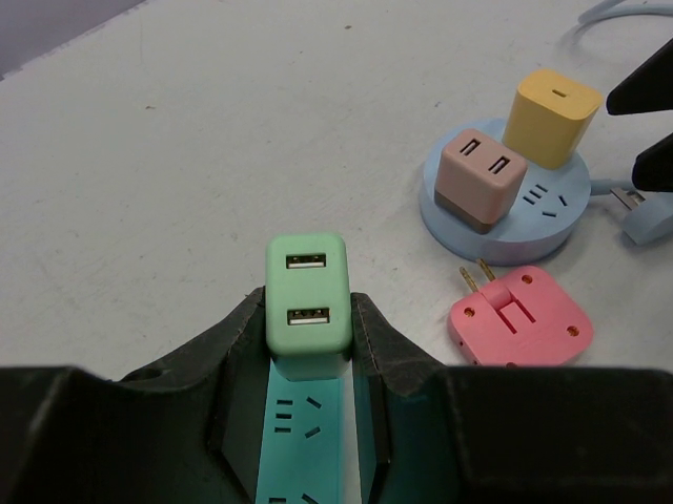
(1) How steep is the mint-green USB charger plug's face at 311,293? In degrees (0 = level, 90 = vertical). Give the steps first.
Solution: Normal (right, down, forward): (0.02, -0.46, -0.89)
Up: (-0.11, -0.50, -0.86)
Result: 8 degrees
